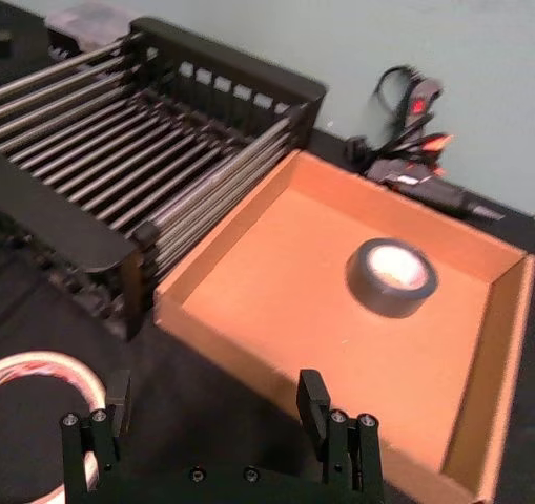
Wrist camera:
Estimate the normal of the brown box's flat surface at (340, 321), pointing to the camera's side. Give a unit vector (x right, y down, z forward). (0.19, -0.66, -0.73)
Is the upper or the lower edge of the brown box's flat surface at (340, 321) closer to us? The lower edge
